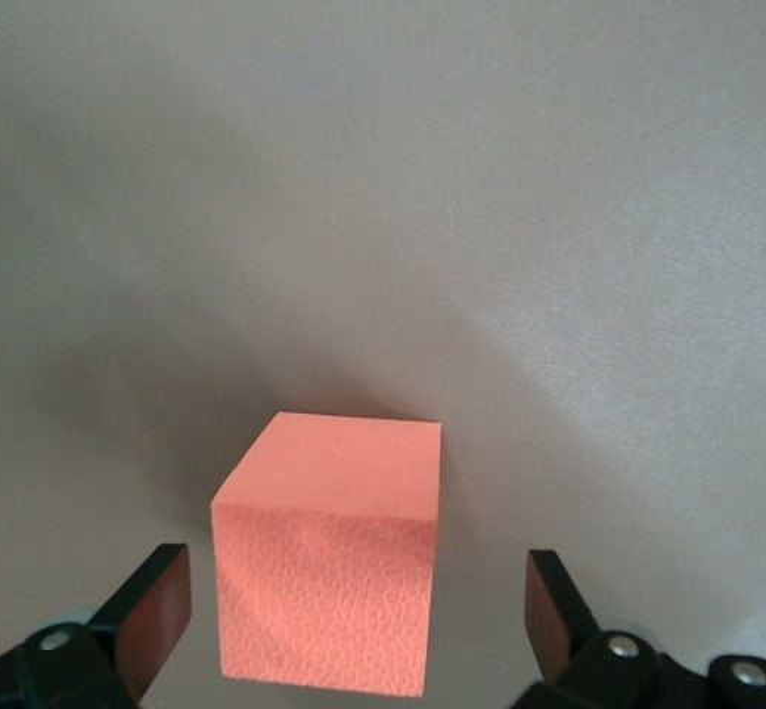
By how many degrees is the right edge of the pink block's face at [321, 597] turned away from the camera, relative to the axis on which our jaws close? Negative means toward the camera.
-3
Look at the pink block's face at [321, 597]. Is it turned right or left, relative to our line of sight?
Left
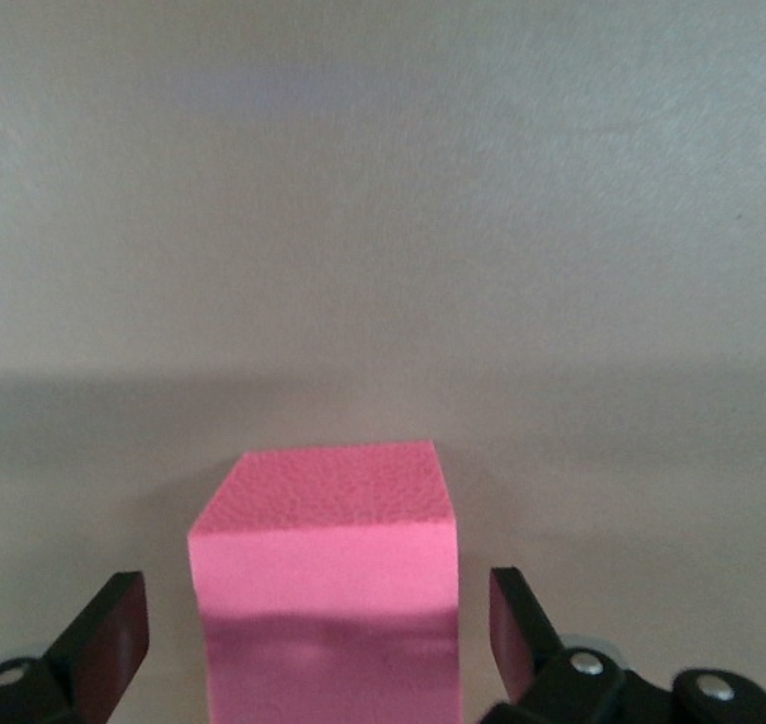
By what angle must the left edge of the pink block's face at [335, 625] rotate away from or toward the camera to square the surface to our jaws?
Turn it 3 deg toward the camera
